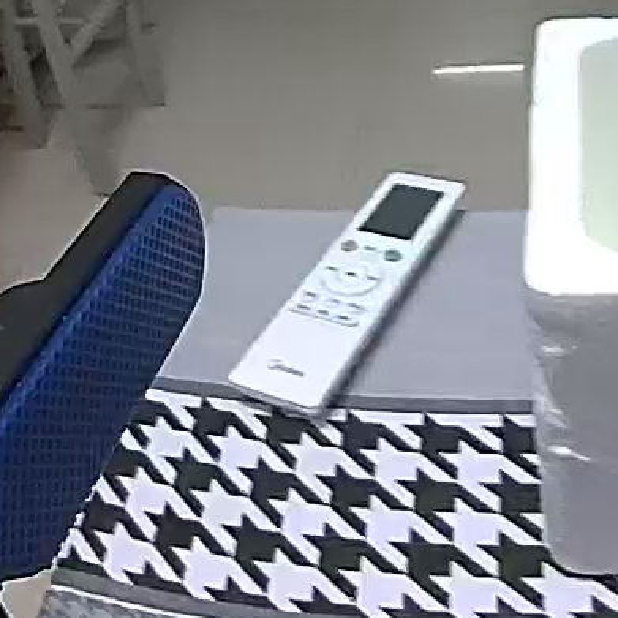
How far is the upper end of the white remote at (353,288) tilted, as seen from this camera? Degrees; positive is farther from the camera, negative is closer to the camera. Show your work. Ends: upper (442,169); lower (264,407)
Axis, lower to upper (right, down, forward): (0.49, -0.63, 0.60)
Result: 41
